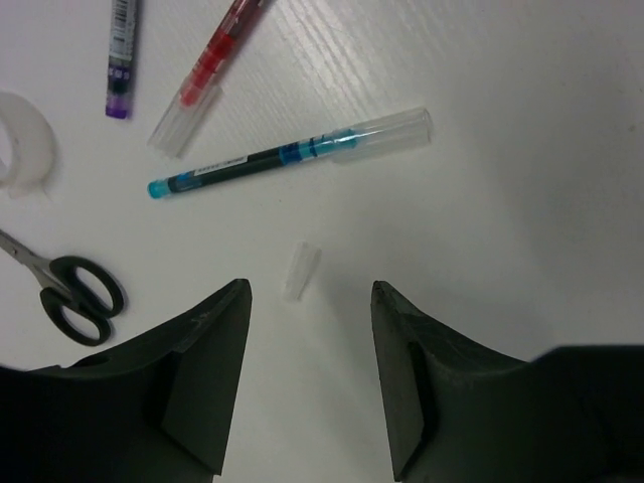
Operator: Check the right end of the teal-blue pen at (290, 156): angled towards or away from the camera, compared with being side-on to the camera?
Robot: towards
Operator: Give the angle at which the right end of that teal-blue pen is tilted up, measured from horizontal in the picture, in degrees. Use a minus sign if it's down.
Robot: 13
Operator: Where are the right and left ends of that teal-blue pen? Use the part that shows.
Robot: (430, 123) and (148, 190)
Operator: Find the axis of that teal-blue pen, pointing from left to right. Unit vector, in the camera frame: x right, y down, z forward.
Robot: x=0.96, y=-0.17, z=-0.23
